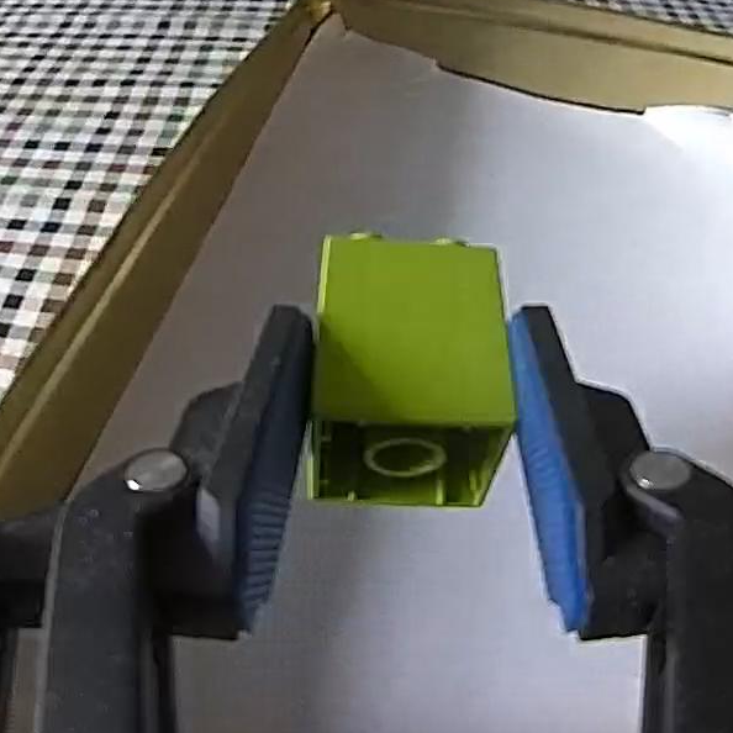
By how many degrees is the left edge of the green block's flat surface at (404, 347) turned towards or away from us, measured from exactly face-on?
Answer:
5 degrees towards us
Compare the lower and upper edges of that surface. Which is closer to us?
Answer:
the lower edge
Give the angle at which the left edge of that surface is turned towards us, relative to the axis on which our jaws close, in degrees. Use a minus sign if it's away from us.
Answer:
3
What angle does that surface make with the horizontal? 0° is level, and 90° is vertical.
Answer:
6 degrees
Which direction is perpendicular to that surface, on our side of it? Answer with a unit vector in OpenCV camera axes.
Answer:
[0.03, -0.54, -0.84]
